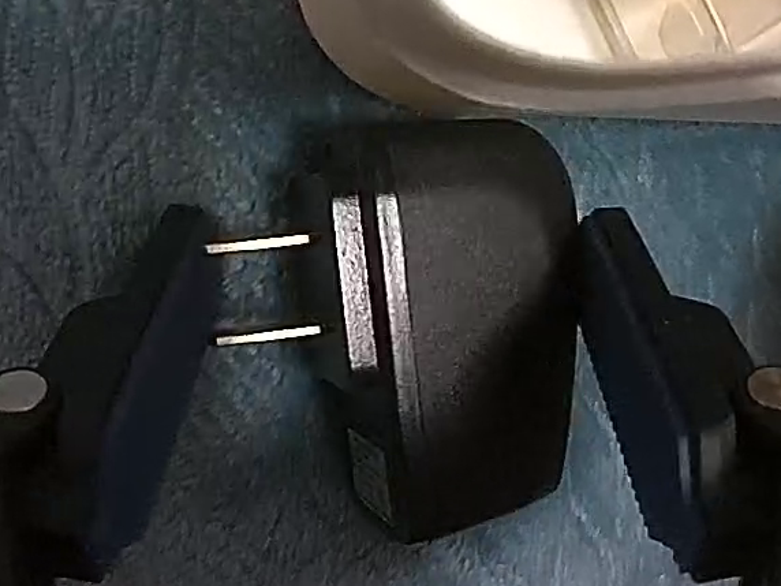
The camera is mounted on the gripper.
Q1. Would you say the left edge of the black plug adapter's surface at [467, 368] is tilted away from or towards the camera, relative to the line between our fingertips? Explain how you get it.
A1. Normal (right, down, forward): x=0.31, y=0.22, z=-0.92
Line between the fingertips: x=1.00, y=0.00, z=0.02
Result: Towards the camera

